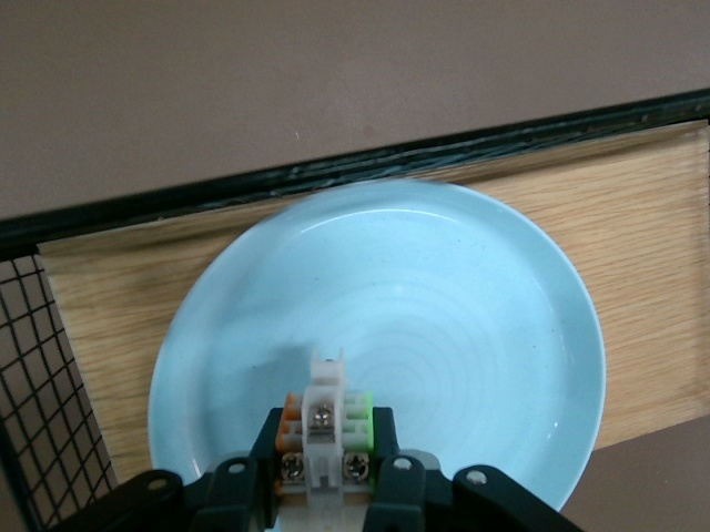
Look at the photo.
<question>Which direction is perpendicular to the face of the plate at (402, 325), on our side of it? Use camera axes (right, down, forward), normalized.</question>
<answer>x=0.17, y=0.17, z=-0.97</answer>
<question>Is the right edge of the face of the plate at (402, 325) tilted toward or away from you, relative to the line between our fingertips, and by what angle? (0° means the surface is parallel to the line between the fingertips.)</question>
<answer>10° away</answer>
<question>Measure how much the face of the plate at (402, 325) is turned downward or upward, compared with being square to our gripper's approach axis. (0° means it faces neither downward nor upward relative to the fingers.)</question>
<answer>6° down</answer>
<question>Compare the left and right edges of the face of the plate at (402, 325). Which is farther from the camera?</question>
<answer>right</answer>
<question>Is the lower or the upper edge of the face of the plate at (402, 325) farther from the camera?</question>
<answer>lower</answer>
